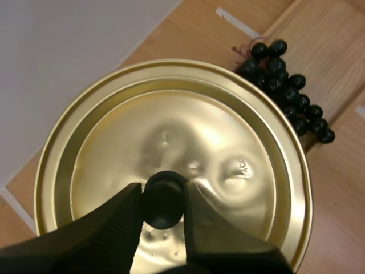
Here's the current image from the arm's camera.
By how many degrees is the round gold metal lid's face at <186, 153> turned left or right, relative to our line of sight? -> 6 deg left.
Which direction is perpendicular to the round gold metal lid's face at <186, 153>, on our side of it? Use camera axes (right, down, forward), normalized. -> [-0.13, -0.06, -0.99]
